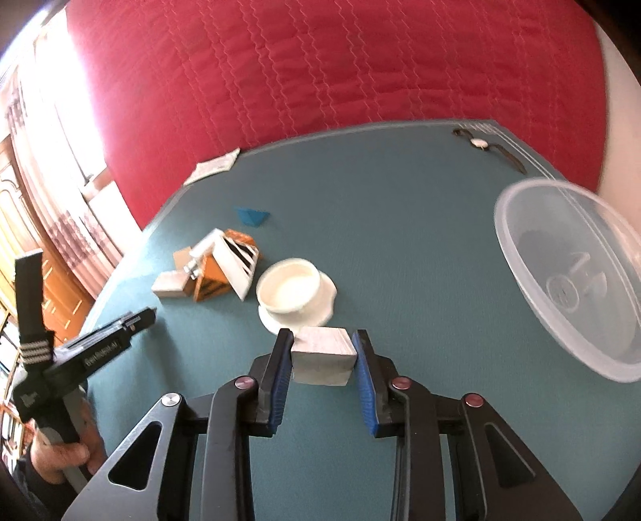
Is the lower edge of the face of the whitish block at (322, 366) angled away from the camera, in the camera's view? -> yes
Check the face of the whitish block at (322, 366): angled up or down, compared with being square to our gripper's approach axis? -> down
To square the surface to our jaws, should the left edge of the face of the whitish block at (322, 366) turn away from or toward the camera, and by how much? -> turn it 6° toward the camera
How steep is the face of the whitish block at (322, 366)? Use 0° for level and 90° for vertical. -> 69°
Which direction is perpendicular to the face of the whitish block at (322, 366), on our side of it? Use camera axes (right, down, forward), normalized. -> (-0.11, 0.42, -0.90)
